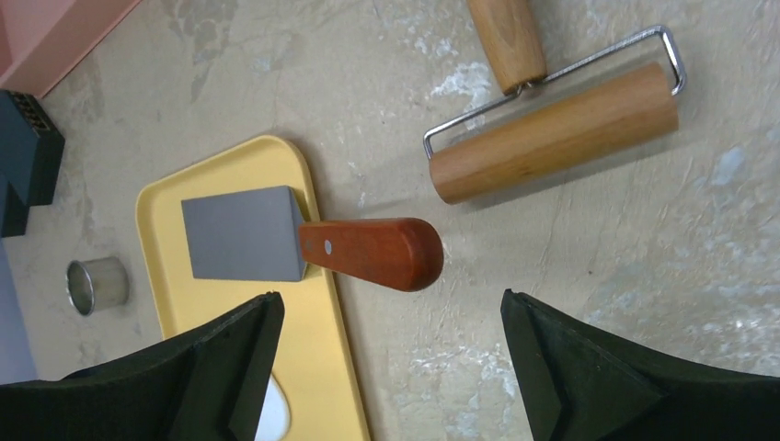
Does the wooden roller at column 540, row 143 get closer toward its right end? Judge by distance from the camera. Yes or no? Yes
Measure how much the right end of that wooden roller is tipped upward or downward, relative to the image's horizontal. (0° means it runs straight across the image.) 20 degrees up
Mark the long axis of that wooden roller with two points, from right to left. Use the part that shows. column 672, row 94 and column 433, row 183
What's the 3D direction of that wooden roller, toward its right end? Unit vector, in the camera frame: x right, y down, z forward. x=0.80, y=-0.27, z=-0.53
